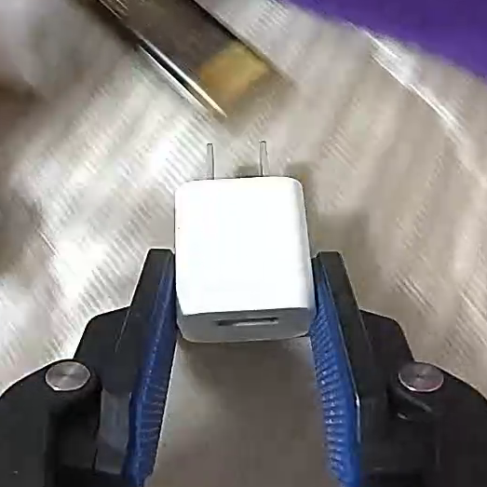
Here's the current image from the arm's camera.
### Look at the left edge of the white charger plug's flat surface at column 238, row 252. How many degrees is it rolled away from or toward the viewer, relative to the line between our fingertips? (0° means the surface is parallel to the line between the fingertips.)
1° away from the viewer.

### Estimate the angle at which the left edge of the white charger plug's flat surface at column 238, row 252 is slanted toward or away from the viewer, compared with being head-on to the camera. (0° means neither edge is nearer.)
1° away from the viewer.

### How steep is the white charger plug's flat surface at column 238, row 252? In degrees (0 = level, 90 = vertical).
5°.

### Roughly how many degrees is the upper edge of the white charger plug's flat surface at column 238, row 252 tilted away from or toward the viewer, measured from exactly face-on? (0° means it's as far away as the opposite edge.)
22° away from the viewer.

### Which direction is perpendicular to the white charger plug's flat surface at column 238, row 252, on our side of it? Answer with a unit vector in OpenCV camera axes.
x=-0.02, y=-0.39, z=-0.92

